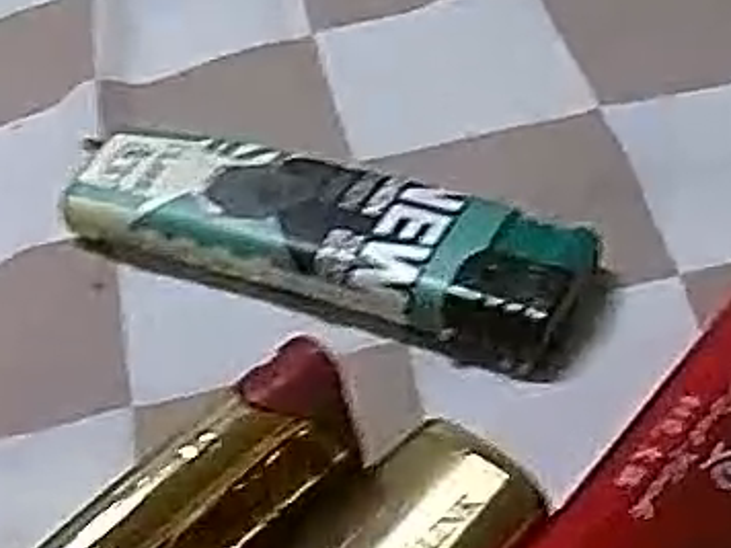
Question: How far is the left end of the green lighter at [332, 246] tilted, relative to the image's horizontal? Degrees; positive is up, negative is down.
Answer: 16

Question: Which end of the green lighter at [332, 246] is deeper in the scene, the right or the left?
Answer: the left end

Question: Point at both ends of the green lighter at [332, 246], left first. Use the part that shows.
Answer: [66, 179] and [595, 327]

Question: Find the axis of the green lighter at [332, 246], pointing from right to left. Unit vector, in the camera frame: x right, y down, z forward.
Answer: [-0.86, -0.26, 0.45]

